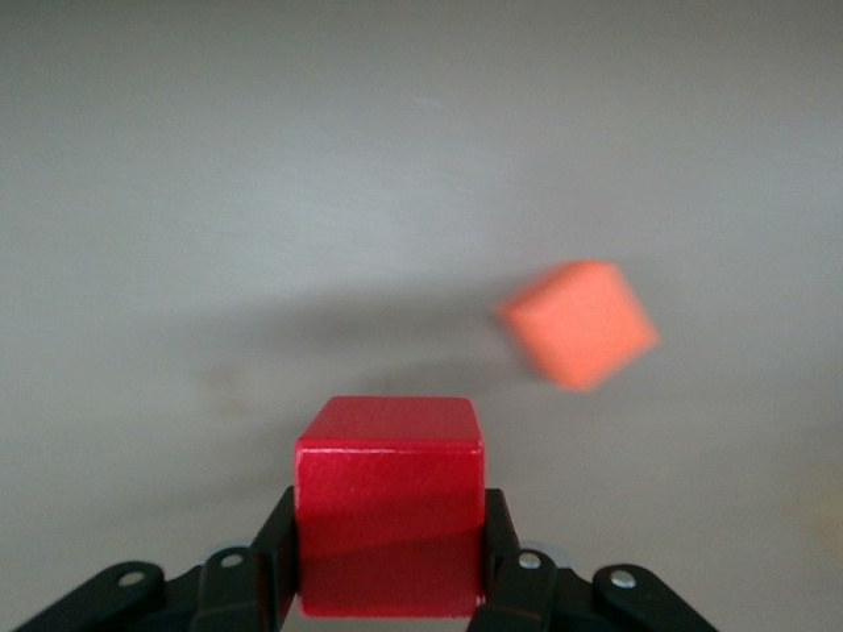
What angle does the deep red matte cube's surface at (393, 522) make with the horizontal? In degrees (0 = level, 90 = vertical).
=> 7 degrees
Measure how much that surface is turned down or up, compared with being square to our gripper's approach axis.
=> down by 1 degree
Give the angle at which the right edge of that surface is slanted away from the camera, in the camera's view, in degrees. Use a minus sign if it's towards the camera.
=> -4
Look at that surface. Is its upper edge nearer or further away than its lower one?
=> nearer
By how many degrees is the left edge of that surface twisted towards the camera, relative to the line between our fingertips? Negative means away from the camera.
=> 0
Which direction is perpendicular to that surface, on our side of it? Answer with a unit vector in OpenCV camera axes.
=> x=-0.02, y=0.09, z=-1.00
